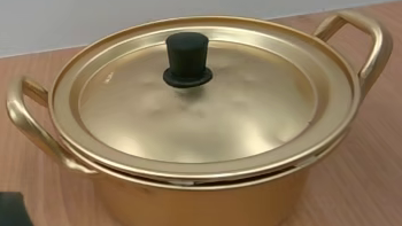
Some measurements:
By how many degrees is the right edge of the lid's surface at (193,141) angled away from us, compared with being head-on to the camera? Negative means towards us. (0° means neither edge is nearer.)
-1
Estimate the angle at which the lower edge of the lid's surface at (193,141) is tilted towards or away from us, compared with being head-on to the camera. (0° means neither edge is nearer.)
Towards by 50°
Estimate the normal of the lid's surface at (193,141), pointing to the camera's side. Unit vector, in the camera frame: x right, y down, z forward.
[-0.01, -0.80, -0.60]
